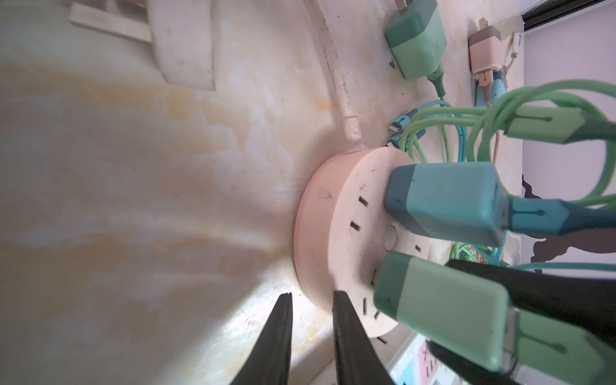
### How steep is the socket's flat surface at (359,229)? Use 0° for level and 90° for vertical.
3°

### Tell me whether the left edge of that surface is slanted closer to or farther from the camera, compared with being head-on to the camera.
closer

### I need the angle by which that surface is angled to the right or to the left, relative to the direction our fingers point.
right by 37°

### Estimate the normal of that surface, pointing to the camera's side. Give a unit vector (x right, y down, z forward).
[0.56, 0.04, -0.83]

